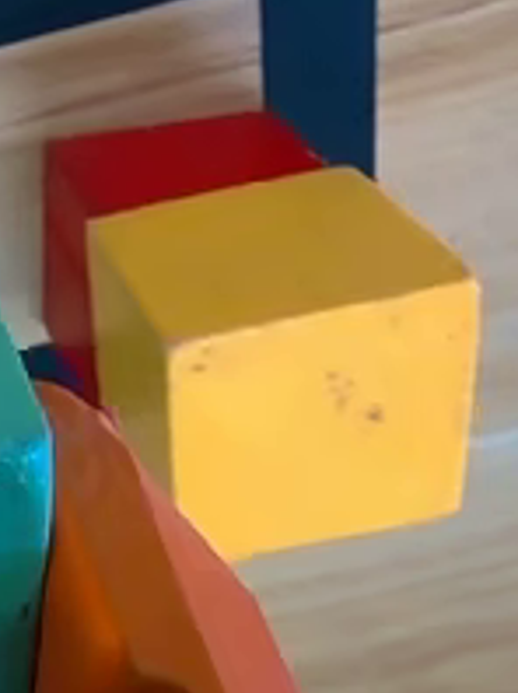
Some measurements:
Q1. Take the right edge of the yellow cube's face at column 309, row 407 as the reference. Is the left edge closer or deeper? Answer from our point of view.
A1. closer

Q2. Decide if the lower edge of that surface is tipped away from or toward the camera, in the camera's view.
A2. away

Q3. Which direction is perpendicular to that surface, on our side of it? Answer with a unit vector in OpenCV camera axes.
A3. [0.34, 0.51, -0.79]

